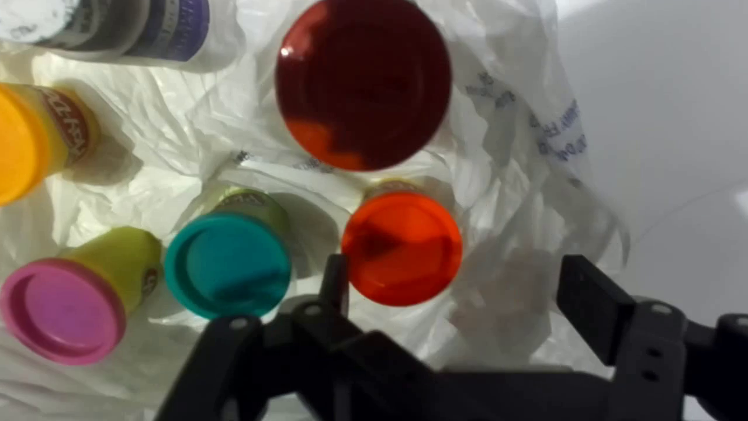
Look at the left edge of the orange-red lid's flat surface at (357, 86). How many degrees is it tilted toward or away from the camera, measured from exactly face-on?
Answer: away from the camera by 3°
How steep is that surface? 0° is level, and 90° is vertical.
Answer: 5°
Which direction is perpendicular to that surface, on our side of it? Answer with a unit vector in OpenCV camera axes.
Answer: [-0.02, 0.33, -0.94]
